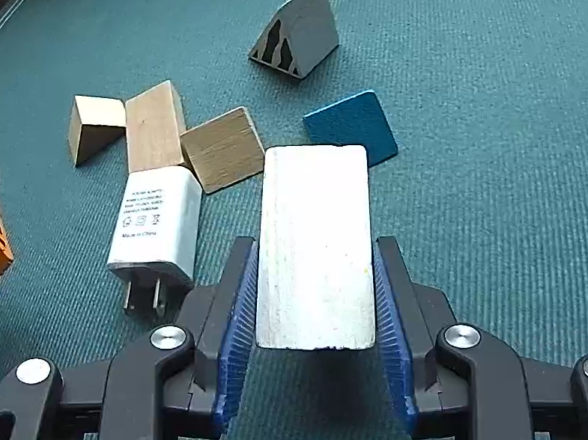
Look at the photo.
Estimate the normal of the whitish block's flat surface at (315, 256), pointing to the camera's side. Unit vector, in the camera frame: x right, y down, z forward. (-0.12, -0.34, -0.93)
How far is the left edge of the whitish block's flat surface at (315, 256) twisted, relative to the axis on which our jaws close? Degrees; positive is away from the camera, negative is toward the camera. 4
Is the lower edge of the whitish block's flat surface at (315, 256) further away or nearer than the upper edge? Nearer.
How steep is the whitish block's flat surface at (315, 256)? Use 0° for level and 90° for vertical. 14 degrees.
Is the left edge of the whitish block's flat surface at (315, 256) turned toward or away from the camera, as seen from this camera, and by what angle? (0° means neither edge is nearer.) 5 degrees away from the camera.
